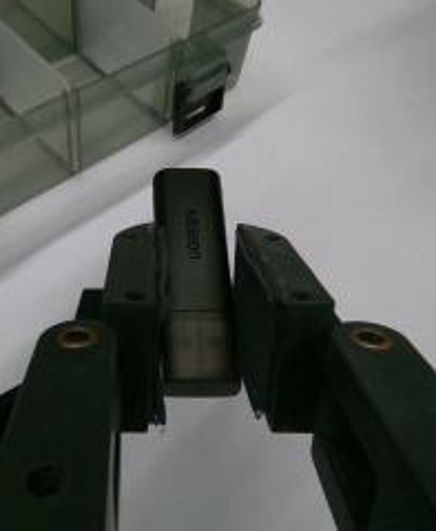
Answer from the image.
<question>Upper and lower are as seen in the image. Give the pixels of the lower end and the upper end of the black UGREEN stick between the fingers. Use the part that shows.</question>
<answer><207, 396> and <181, 167></answer>
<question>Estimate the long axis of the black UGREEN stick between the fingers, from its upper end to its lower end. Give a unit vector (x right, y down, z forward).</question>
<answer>[0.12, 0.84, -0.53]</answer>
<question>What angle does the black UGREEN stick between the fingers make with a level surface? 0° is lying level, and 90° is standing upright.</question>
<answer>1°</answer>
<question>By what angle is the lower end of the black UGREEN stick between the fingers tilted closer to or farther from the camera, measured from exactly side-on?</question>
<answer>32° closer</answer>
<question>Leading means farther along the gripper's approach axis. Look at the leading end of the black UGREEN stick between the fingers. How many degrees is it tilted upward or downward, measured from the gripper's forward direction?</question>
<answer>40° up</answer>
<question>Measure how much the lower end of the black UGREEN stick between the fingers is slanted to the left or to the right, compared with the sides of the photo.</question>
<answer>6° right</answer>
